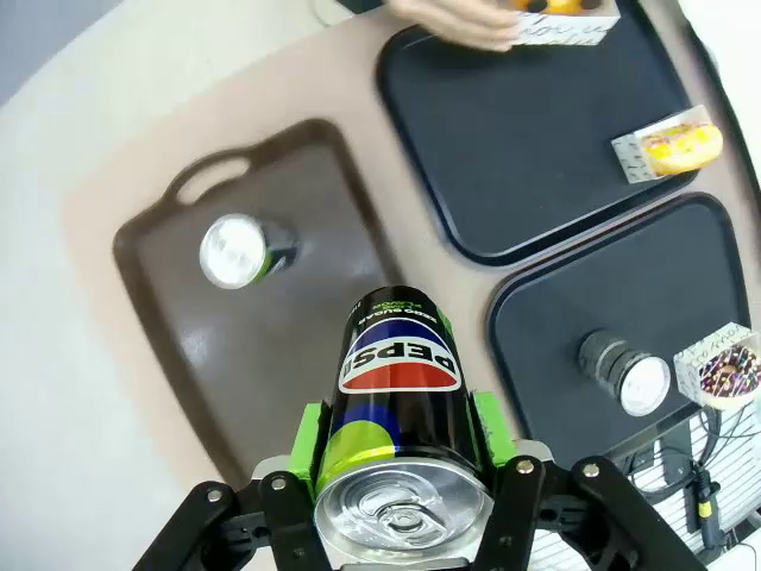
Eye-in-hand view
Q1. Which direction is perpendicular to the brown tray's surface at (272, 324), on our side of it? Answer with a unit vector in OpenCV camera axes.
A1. [-0.05, 0.14, -0.99]

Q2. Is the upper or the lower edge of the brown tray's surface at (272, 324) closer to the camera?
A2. upper

